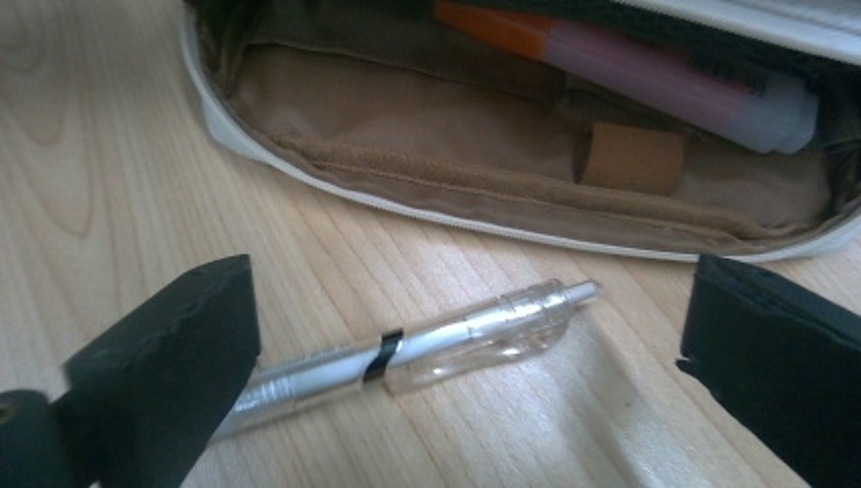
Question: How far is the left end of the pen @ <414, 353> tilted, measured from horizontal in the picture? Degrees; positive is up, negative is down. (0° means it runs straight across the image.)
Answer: -15

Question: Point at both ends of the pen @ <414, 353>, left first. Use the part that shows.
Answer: <209, 409> and <602, 300>

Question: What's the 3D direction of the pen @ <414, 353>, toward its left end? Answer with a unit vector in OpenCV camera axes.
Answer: (-0.96, 0.22, -0.20)

